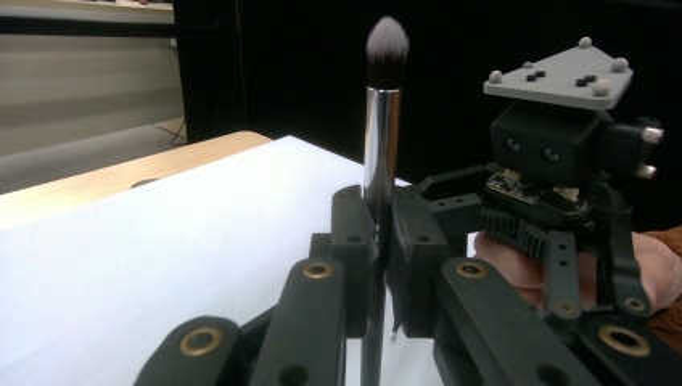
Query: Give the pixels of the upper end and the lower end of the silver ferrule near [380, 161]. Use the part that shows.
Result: [385, 88] and [375, 232]
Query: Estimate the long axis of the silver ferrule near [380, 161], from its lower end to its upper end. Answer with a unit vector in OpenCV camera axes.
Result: [0.02, -0.92, -0.39]
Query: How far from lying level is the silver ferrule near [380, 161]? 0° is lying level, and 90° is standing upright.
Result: 80°
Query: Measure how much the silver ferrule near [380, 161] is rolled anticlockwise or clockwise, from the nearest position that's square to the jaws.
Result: Clockwise by 1°
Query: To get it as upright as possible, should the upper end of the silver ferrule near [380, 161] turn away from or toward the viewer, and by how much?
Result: Turn it toward the viewer by 4°
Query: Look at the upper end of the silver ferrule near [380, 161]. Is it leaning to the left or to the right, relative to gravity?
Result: To the left
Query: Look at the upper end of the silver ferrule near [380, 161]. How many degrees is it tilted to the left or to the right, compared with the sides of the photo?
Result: To the right by 4°
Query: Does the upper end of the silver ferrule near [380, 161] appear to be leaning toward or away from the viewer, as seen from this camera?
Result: Toward the viewer
